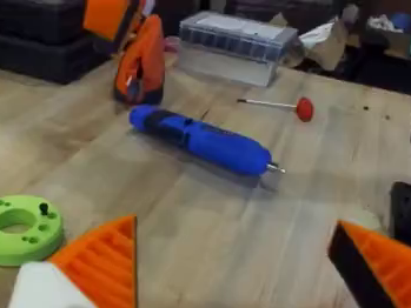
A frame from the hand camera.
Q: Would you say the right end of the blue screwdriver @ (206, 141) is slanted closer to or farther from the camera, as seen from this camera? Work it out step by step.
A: Ends: right (284, 171); left (130, 111)
Axis, left to right (right, down, forward): [0.85, 0.36, -0.38]
Result: closer to the camera
